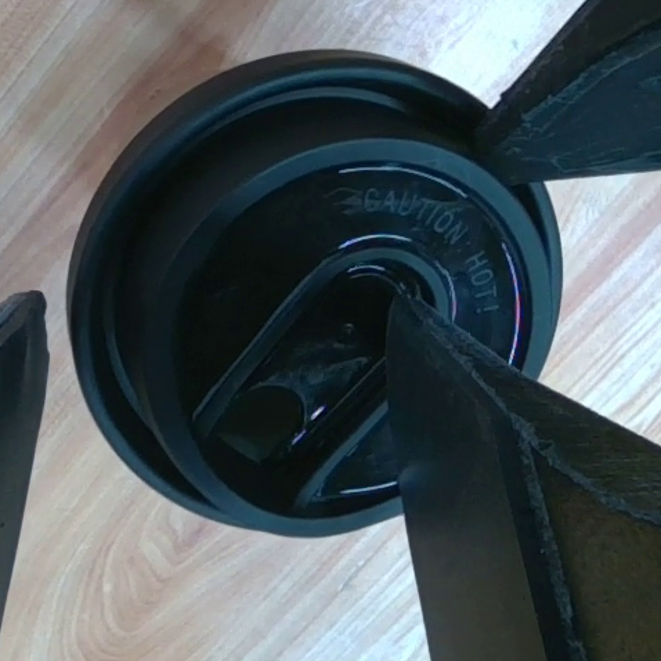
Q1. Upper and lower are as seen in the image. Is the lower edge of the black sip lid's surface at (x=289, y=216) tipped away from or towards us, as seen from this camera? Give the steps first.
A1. Normal (right, down, forward): [0.29, 0.40, -0.87]
Result: Away

